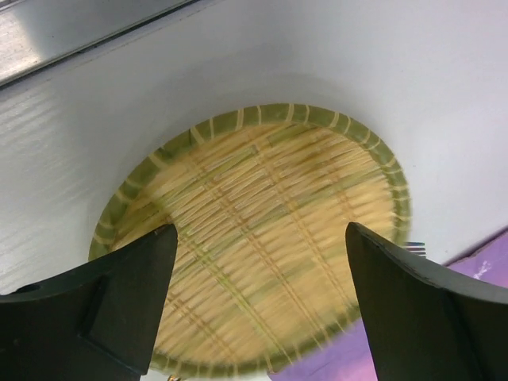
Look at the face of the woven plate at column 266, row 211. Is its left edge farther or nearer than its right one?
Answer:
Nearer.
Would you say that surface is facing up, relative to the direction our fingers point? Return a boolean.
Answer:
True
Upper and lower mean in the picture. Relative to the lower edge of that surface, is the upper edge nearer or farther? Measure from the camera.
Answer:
Nearer.
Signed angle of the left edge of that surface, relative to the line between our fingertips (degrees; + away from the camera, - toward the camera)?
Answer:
-20
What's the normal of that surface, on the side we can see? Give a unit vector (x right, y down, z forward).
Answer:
(0.32, 0.47, -0.82)
